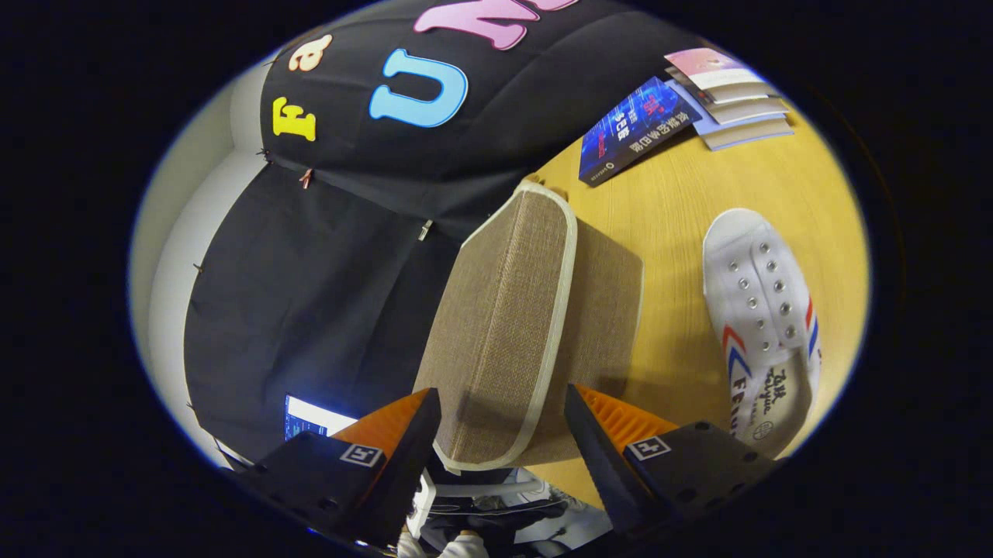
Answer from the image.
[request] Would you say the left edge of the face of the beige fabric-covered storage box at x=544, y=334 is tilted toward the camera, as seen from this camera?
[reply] yes
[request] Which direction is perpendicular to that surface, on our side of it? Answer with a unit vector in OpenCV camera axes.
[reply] x=0.45, y=-0.15, z=-0.88
